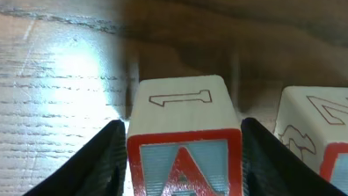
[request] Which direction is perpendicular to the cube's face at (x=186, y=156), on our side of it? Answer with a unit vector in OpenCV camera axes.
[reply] x=0.01, y=0.46, z=-0.89
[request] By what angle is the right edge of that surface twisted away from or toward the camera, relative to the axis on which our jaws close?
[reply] 2° away from the camera
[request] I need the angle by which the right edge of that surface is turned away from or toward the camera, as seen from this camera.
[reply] 4° away from the camera
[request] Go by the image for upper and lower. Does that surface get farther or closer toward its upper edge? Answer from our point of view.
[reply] closer
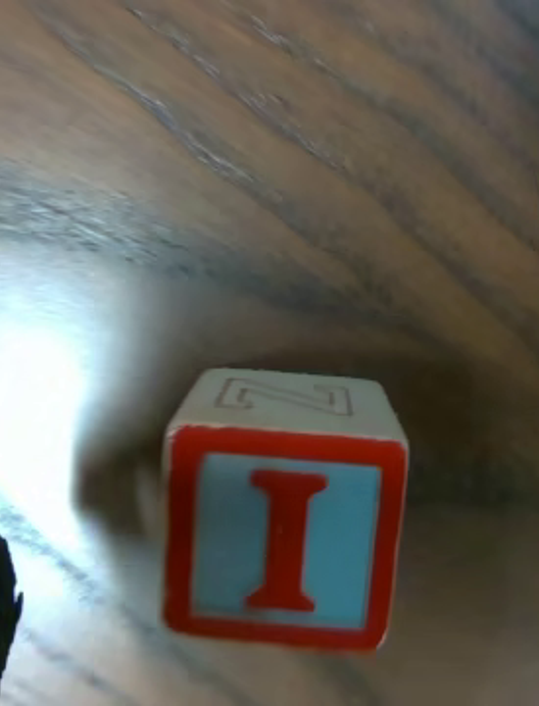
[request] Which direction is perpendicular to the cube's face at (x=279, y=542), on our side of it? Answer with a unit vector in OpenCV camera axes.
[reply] x=-0.05, y=0.15, z=-0.99
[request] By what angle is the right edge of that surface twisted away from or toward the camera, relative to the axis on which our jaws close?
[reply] 2° toward the camera
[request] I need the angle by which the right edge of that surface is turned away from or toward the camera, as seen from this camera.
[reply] 2° toward the camera
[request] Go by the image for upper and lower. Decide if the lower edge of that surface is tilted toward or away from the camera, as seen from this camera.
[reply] away from the camera
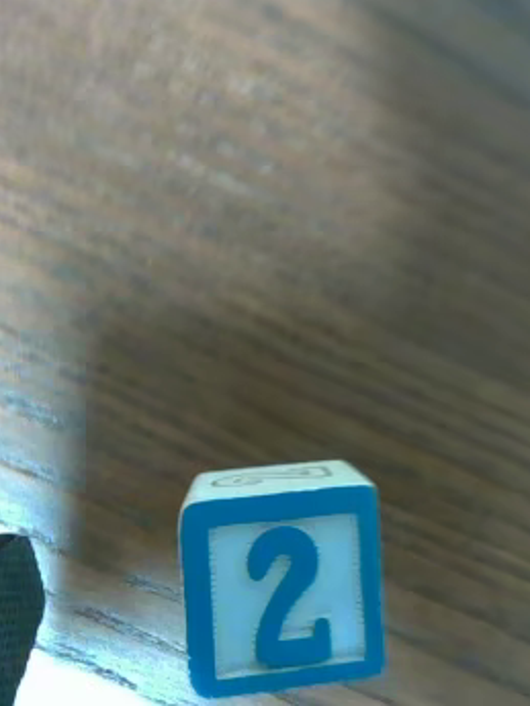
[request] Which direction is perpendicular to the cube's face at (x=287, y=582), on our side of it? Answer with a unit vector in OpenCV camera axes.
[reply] x=0.04, y=-0.04, z=-1.00
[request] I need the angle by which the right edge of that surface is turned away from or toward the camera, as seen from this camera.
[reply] 4° away from the camera
